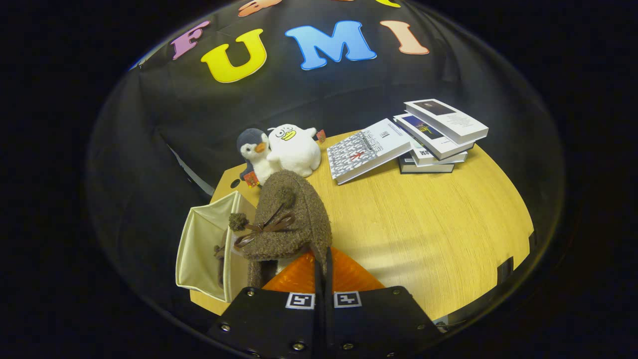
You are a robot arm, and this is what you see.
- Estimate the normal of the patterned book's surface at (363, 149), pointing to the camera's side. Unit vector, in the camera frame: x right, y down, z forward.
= [-0.58, -0.56, -0.59]
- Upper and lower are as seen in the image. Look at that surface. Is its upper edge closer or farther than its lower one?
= Farther.
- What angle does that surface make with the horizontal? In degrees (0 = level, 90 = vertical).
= 16°.
